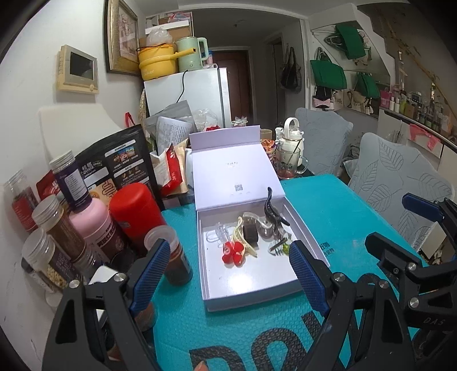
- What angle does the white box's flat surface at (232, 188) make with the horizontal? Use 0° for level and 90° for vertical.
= 17°
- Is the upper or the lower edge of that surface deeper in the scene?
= Upper
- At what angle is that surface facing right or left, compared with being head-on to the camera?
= 1° left
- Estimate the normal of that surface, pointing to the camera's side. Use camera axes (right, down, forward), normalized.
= x=-0.03, y=-0.62, z=-0.78
